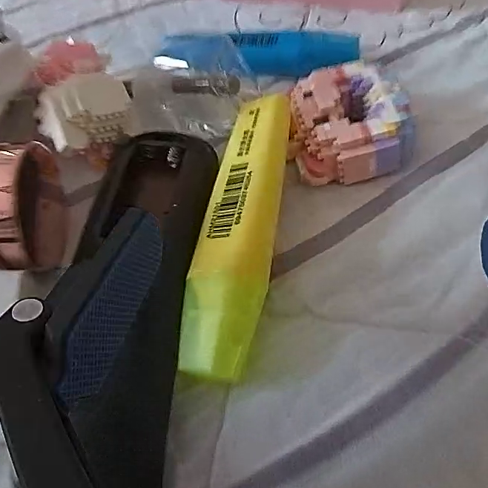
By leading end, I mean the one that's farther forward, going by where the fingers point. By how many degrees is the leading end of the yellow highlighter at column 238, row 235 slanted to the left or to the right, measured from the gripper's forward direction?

7° to the right

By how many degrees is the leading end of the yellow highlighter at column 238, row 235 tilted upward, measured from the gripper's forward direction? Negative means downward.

33

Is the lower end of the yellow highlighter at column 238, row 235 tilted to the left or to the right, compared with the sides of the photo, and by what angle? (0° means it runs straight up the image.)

12° to the left

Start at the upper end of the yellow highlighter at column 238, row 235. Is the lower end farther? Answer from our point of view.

Nope

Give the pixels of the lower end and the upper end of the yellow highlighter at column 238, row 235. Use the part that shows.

column 210, row 381 and column 270, row 88

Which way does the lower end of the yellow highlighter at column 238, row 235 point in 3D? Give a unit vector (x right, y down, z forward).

(-0.19, 0.91, -0.38)

